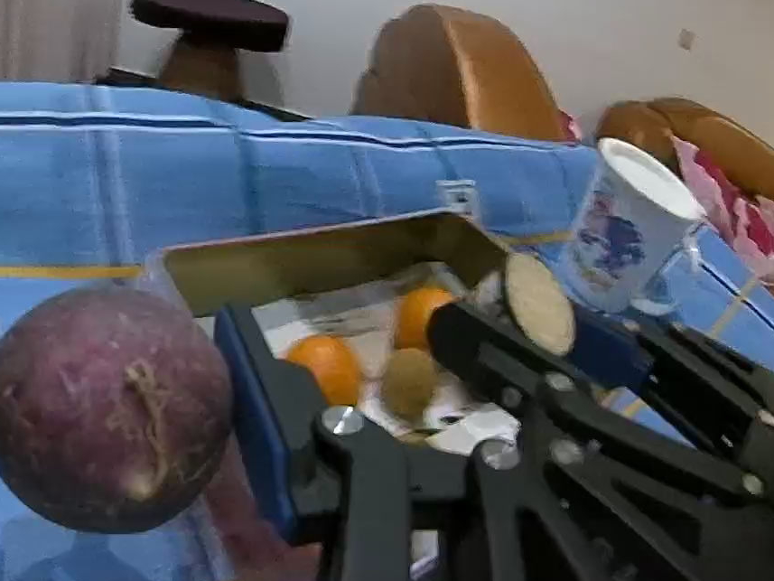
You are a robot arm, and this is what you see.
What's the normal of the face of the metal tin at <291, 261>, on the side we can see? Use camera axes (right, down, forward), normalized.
[0.62, 0.66, -0.43]
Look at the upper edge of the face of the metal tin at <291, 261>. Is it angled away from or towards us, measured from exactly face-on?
towards us
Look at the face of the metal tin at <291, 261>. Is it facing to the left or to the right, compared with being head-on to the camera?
to the right
